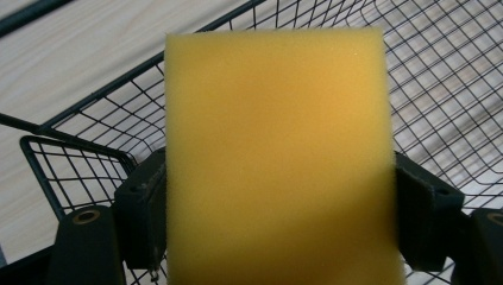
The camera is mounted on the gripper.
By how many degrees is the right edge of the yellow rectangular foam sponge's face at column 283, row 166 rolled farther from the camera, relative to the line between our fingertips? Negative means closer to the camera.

2

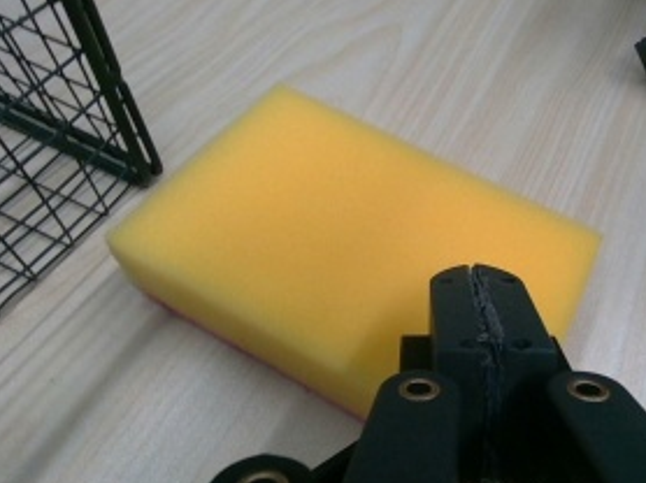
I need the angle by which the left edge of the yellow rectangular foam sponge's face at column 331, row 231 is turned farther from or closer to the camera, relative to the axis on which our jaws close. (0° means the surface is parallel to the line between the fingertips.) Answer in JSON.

{"direction": "closer", "degrees": 9}

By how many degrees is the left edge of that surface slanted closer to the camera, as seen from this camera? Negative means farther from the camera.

0

